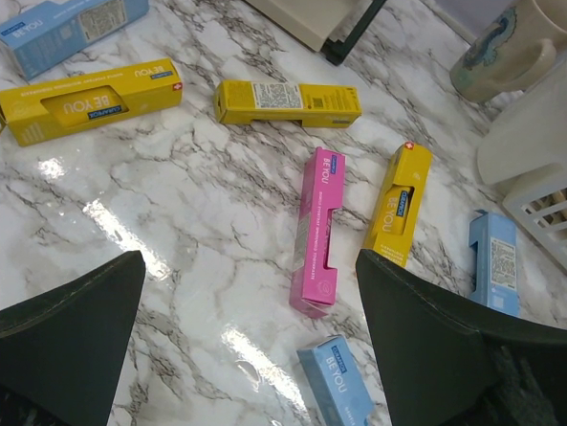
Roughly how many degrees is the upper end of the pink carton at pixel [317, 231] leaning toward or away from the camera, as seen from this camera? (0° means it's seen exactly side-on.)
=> Away by 22 degrees.
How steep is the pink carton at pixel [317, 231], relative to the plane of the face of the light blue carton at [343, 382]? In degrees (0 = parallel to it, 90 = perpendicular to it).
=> 0 degrees.
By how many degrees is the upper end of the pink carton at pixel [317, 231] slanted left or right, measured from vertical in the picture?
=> Right by 5 degrees.
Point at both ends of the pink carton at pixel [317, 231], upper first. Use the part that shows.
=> [324, 148] and [308, 317]
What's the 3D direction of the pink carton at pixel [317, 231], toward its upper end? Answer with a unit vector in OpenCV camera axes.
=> (0.12, -0.91, 0.40)
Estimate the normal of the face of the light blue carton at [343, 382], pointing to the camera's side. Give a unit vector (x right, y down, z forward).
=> (0.29, -0.35, -0.89)
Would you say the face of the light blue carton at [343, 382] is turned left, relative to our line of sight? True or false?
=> False.
